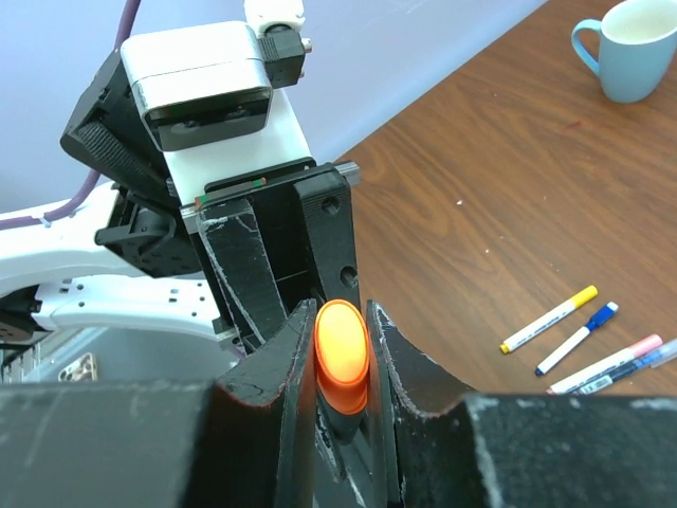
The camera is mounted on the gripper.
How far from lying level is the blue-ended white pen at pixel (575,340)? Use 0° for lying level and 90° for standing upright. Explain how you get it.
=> Ends: right (616,304); left (536,374)
Axis, left to right (right, down, forward): x=0.74, y=-0.67, z=-0.06
Up: x=-0.39, y=-0.47, z=-0.79
Result: 4°
